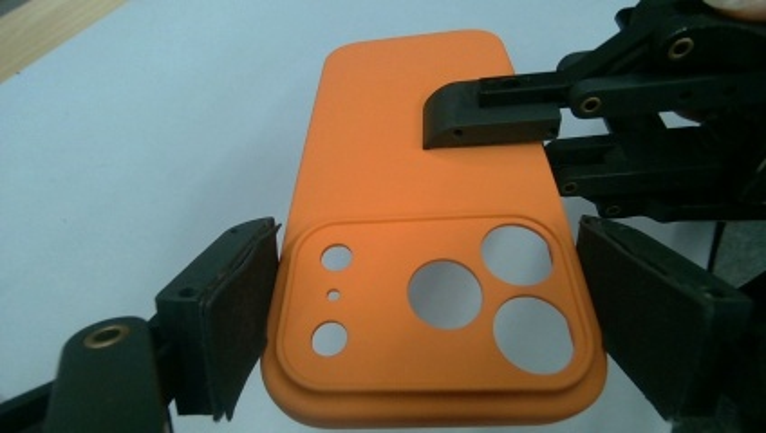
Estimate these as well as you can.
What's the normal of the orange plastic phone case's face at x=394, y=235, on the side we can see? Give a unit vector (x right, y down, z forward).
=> (-0.09, -0.56, -0.82)
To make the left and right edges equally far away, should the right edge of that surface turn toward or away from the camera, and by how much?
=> turn it 5 degrees away from the camera
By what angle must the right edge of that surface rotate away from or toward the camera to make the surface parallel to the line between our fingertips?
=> turn it 5 degrees away from the camera
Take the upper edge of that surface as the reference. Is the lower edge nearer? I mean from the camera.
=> yes
